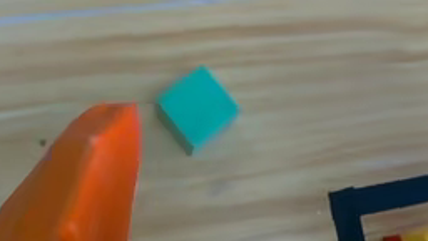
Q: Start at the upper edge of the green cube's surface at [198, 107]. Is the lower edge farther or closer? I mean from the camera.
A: closer
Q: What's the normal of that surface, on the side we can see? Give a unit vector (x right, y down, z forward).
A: (0.08, -0.21, -0.98)
